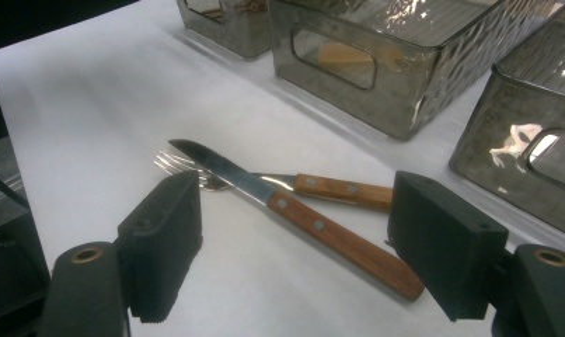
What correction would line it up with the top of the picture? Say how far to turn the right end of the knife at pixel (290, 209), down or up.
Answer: turn it 31° up
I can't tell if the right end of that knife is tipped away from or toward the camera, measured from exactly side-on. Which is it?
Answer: toward
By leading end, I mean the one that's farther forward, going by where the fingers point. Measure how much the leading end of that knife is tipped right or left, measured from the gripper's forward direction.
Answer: 52° left
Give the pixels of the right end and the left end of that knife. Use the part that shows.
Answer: (422, 289) and (172, 137)
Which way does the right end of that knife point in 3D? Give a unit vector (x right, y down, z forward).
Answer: (0.79, 0.42, -0.45)
